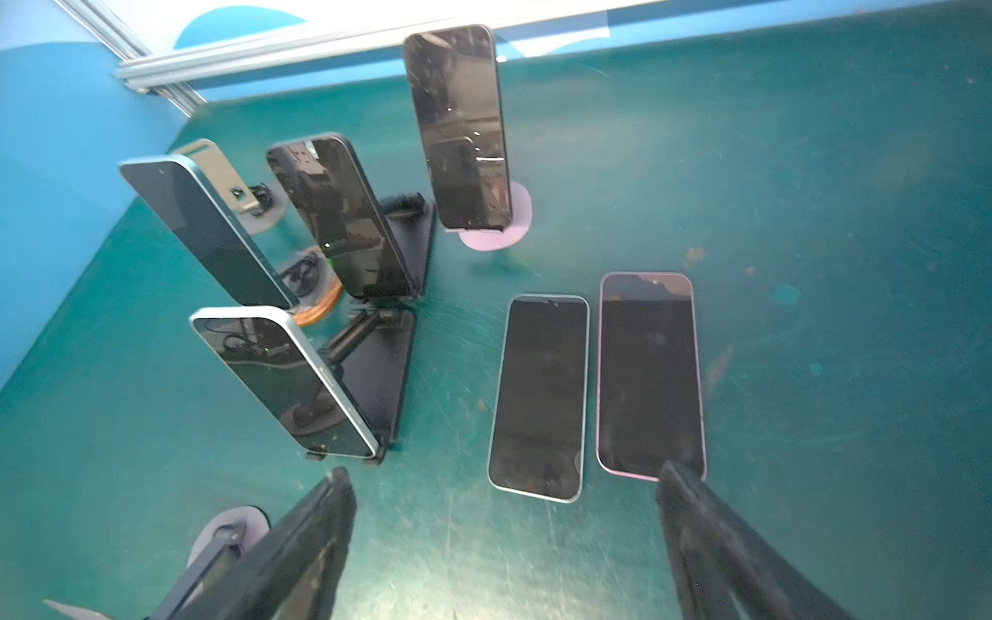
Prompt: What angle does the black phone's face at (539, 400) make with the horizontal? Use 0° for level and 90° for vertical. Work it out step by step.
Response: Normal (right, down, forward): x=-0.26, y=-0.37, z=-0.89
Up: x=-0.25, y=-0.38, z=-0.89
Result: 1°

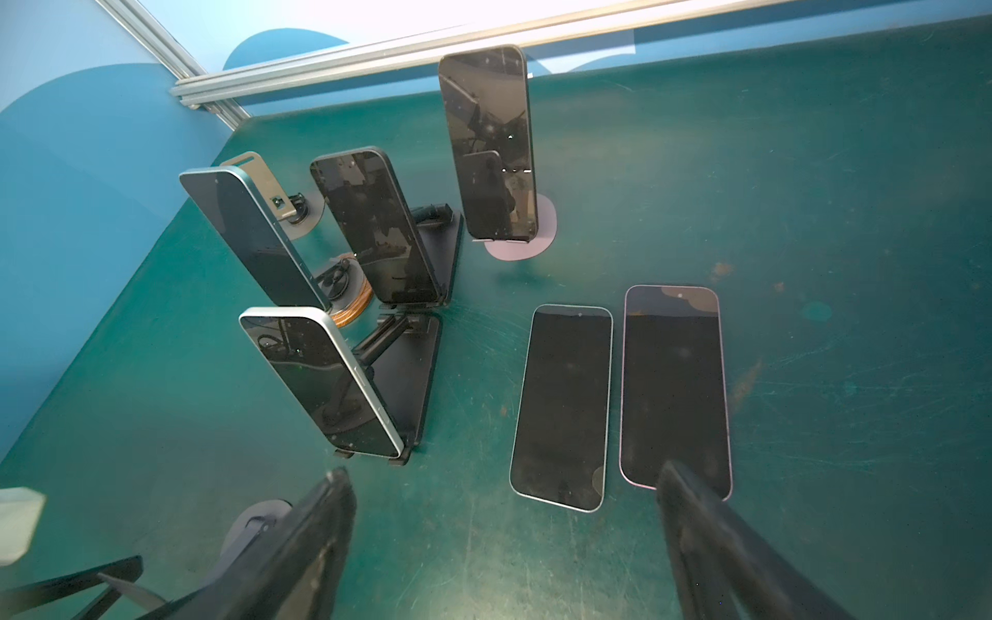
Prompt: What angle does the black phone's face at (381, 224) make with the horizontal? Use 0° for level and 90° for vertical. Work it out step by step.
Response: Normal (right, down, forward): x=-0.15, y=0.69, z=-0.71
Up: x=-0.28, y=-0.42, z=-0.86
Result: 68°

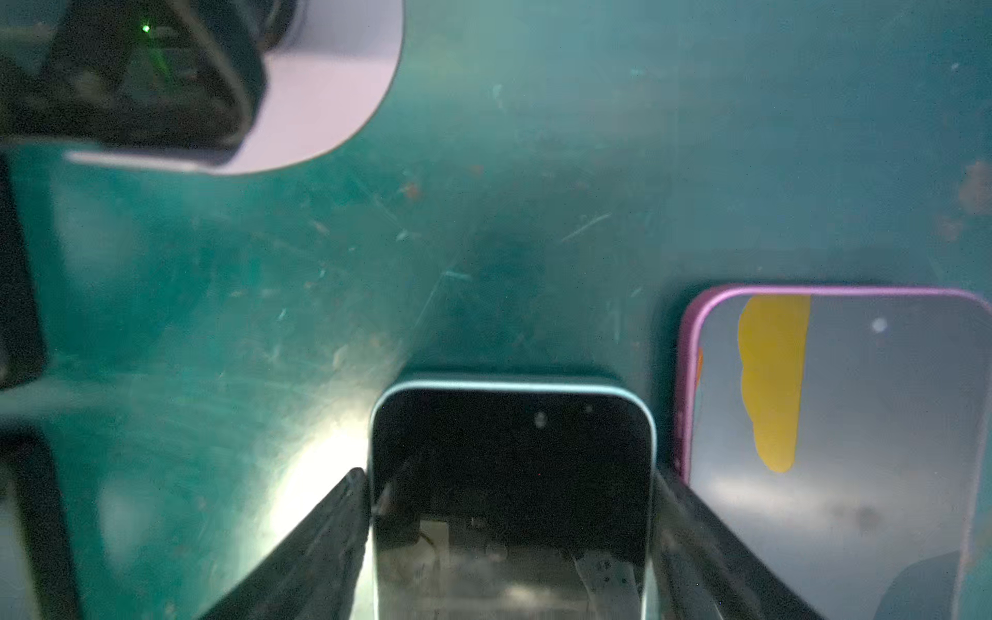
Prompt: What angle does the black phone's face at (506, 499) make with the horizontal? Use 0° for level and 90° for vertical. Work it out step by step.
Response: Normal (right, down, forward): x=-0.02, y=0.17, z=-0.98
Up: x=-0.03, y=0.16, z=-0.99
Result: 1°

